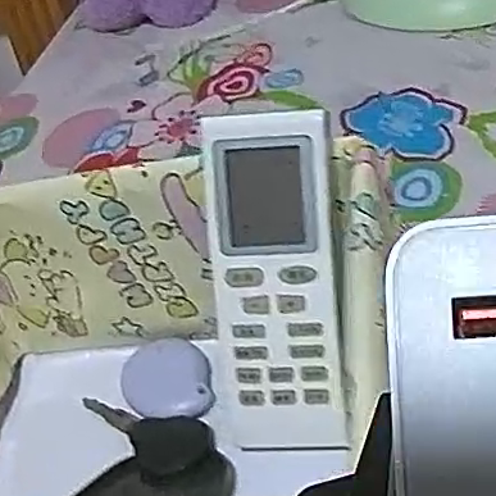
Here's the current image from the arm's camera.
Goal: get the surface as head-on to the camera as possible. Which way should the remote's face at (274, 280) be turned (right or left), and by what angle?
turn it 12 degrees right
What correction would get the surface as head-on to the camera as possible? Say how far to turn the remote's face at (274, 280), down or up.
turn it 12 degrees up
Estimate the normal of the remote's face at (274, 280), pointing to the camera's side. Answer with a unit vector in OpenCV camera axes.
[-0.24, 0.16, -0.96]
